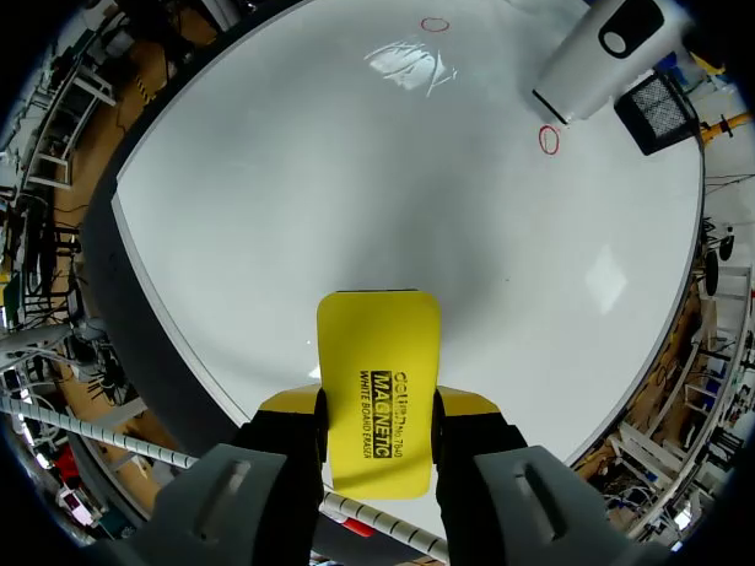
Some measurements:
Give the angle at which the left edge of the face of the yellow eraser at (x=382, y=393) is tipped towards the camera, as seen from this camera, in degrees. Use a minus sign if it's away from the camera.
-2
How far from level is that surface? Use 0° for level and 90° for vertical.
3 degrees
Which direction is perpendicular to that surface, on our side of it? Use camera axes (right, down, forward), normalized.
(-0.04, -0.02, -1.00)
